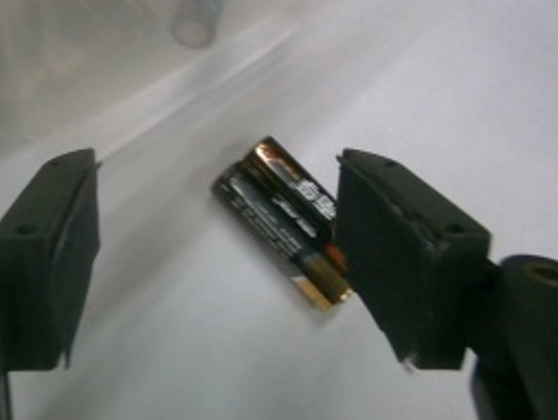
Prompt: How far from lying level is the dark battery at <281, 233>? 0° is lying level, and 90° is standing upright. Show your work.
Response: Ends: upper <225, 171>; lower <343, 300>
Axis, lower to upper (right, down, forward): [-0.67, -0.74, 0.02]
Up: [0.36, -0.37, -0.85]
Result: 1 deg.

